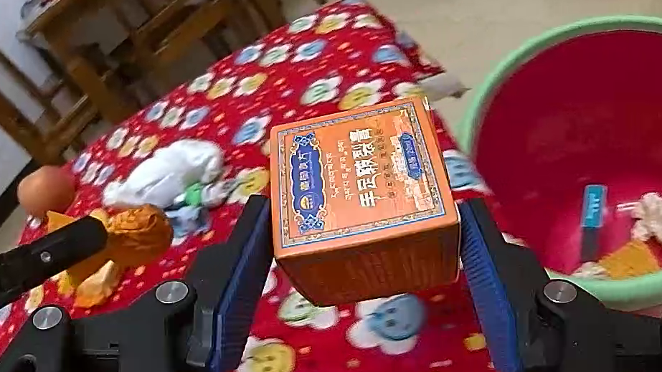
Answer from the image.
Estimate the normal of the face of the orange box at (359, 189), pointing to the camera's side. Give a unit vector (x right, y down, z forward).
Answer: x=-0.23, y=-0.52, z=-0.82
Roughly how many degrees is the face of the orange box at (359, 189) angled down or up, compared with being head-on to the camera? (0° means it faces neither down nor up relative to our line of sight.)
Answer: 31 degrees up
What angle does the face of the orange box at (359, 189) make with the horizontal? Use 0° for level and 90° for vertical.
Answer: 17 degrees
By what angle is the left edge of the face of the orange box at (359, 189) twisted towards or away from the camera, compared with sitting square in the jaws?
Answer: 10 degrees away
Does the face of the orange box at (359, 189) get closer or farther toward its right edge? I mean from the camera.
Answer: Closer
